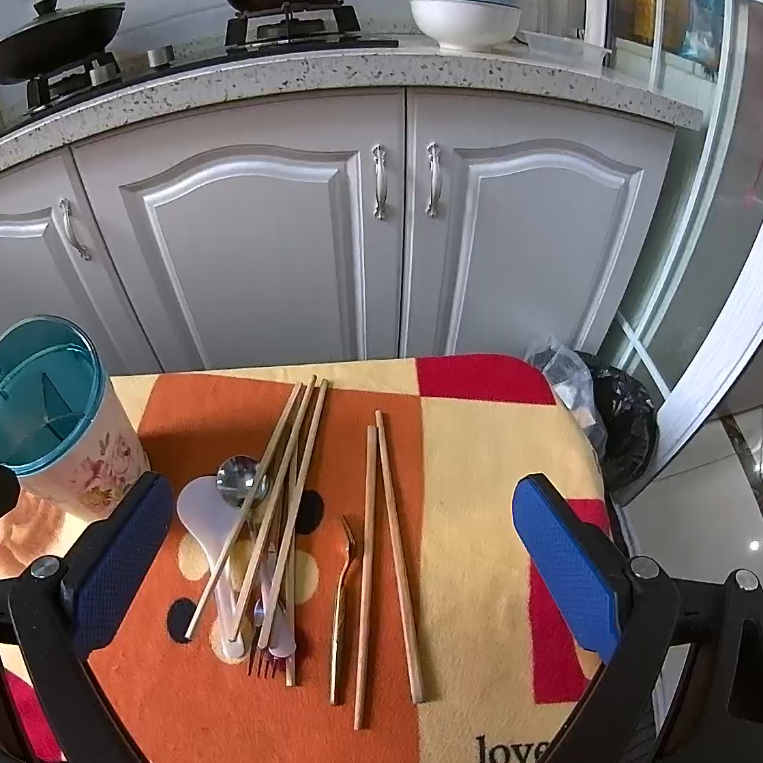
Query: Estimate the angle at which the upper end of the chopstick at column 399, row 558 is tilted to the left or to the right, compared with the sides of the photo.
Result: to the left by 8 degrees
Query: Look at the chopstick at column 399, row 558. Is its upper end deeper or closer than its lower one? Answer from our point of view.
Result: deeper
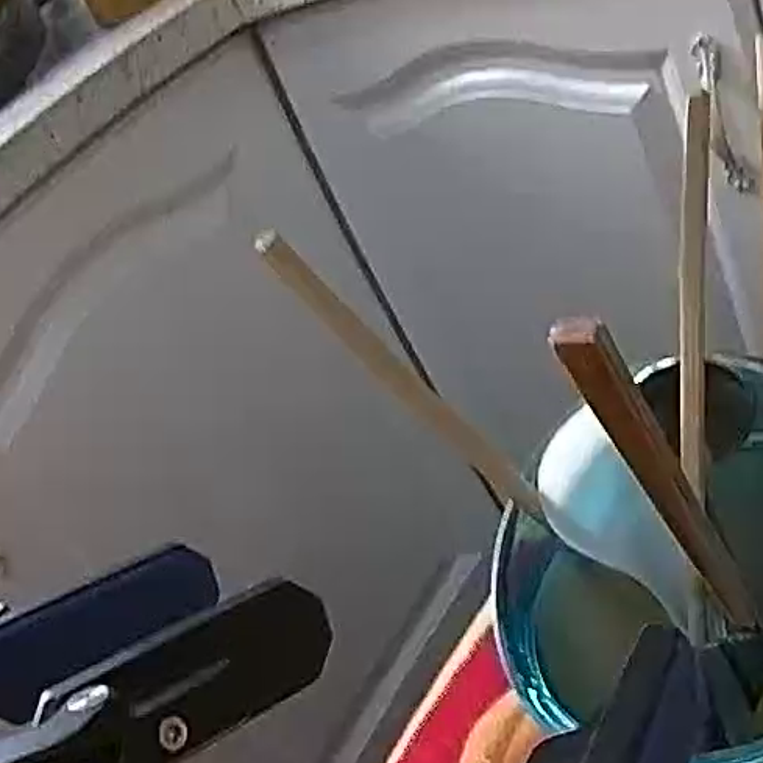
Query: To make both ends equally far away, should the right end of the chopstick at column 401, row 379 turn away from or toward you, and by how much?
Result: turn it toward me by 18 degrees
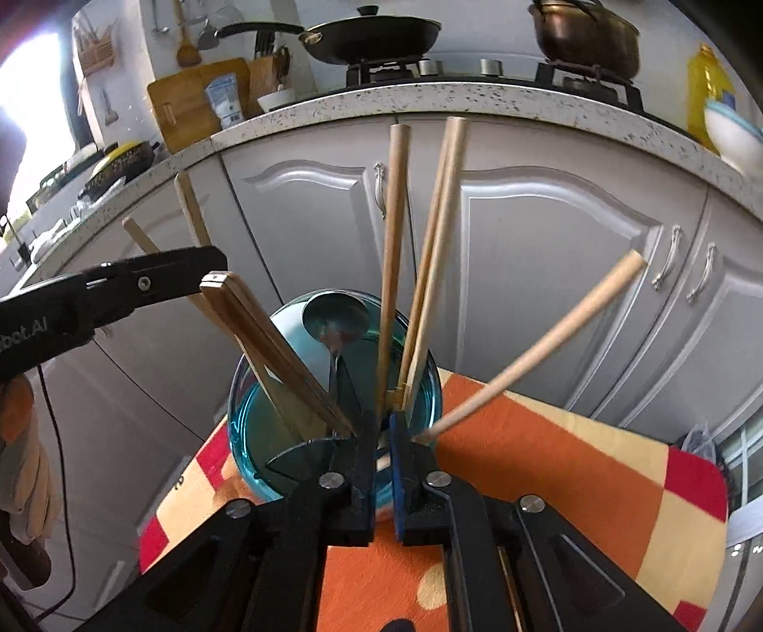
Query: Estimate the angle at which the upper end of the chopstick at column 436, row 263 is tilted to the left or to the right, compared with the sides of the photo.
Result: to the right by 11 degrees
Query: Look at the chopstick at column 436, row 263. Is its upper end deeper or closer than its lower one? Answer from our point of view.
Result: closer
